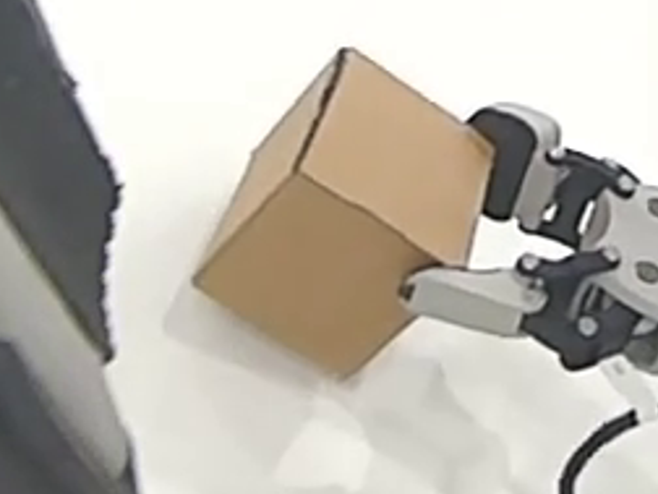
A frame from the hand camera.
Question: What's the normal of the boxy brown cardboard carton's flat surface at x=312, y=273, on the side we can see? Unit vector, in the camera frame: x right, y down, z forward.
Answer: x=-0.29, y=0.71, z=-0.64

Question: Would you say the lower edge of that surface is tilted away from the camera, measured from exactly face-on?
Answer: Yes.

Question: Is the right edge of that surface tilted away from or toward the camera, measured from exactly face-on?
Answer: Toward.

